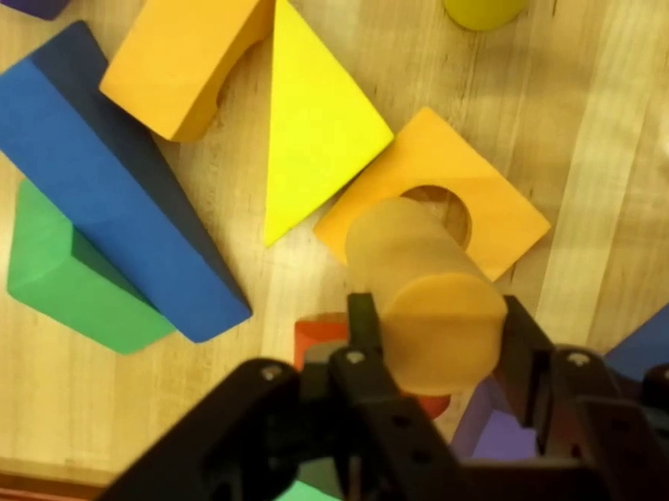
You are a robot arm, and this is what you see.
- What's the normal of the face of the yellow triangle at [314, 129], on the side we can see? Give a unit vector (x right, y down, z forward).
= (-0.14, 0.17, -0.98)
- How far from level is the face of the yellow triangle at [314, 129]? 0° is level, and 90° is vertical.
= 1°
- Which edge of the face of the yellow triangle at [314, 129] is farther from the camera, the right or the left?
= The left edge
